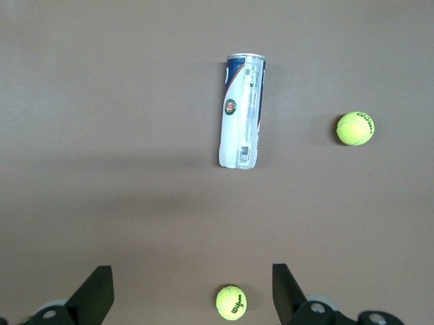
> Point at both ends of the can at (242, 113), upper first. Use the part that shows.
(247, 53) and (237, 168)
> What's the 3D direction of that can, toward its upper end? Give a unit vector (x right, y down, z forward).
x=0.07, y=-0.99, z=-0.14
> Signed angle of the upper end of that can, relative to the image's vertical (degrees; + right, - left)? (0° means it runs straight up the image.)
5
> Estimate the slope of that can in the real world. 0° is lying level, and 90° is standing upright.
1°
